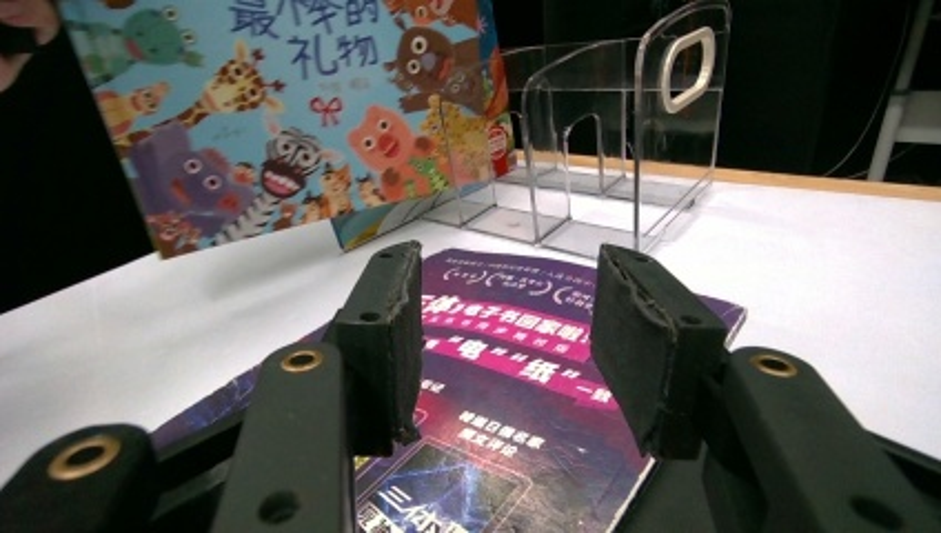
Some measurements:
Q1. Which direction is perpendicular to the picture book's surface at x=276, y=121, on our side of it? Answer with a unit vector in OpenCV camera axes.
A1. [0.48, 0.24, -0.84]

